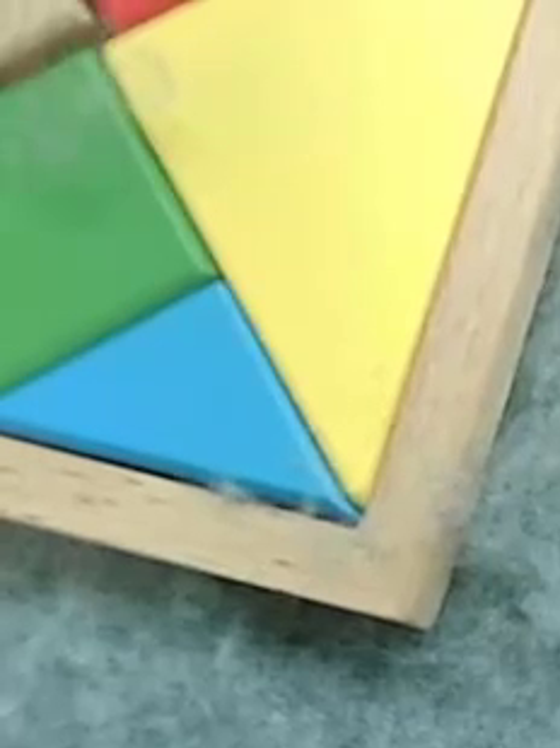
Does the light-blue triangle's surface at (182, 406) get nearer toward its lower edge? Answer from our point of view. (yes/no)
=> yes
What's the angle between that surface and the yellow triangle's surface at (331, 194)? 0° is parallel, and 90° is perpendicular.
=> 1 deg
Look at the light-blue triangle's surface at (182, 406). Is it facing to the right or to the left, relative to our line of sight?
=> to the left
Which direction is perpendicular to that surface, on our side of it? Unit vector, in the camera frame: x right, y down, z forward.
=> (-0.36, -0.30, -0.88)
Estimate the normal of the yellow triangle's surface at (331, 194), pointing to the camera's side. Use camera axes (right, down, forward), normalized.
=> (-0.35, -0.30, -0.89)
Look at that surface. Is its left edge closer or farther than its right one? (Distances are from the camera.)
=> farther
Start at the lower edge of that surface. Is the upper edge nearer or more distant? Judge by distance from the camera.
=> more distant
